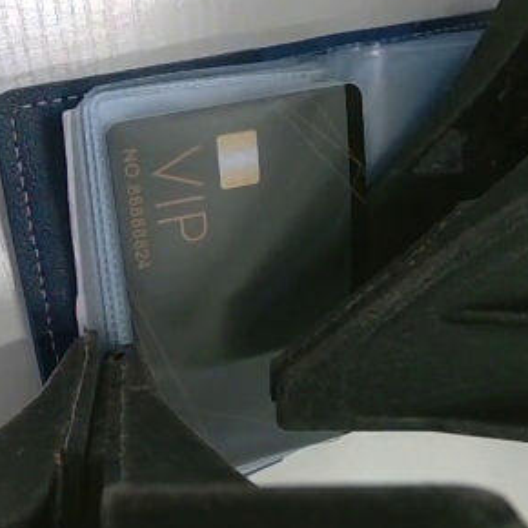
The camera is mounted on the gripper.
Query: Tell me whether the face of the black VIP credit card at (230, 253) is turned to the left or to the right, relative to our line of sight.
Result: right
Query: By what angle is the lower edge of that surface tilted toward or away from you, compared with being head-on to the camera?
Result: 16 deg away
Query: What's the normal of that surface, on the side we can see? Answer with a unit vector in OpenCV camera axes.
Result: (0.47, 0.27, -0.84)
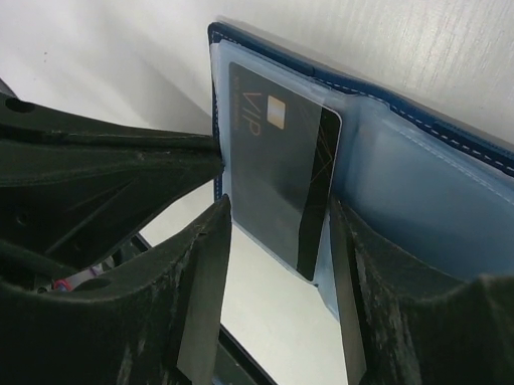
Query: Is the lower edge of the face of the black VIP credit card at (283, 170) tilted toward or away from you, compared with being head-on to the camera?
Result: away
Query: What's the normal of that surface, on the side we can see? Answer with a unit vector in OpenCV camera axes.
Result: (-0.73, 0.42, -0.54)
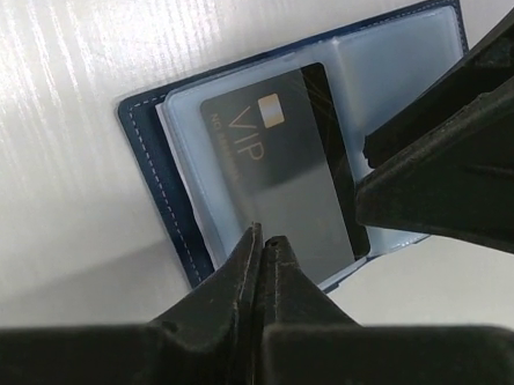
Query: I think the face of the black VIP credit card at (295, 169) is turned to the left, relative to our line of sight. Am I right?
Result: no
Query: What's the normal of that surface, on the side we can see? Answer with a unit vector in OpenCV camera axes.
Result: (0.42, 0.14, -0.90)
